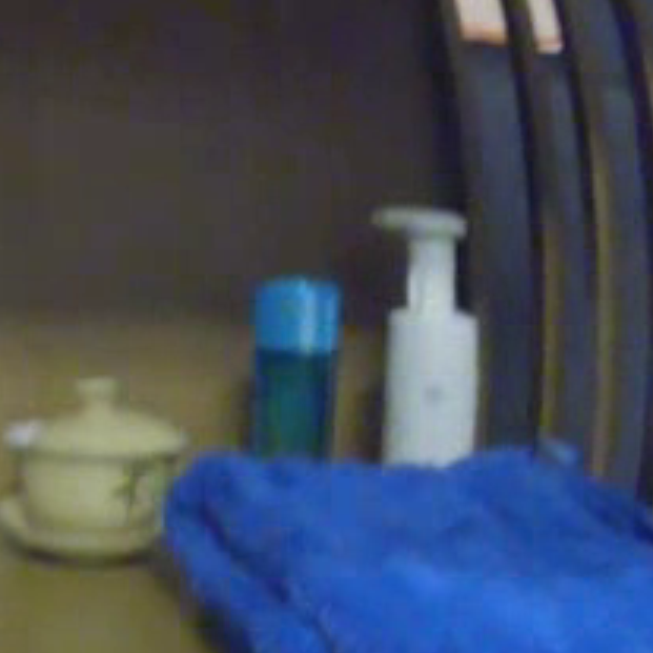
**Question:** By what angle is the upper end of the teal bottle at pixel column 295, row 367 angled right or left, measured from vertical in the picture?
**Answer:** Right by 4 degrees

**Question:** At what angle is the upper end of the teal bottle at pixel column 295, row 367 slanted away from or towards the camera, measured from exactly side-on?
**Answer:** Towards the camera by 4 degrees

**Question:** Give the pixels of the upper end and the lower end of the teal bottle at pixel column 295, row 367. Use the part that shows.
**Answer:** column 299, row 276 and column 288, row 459

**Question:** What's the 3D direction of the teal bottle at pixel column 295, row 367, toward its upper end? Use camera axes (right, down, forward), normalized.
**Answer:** x=0.08, y=-1.00, z=-0.02

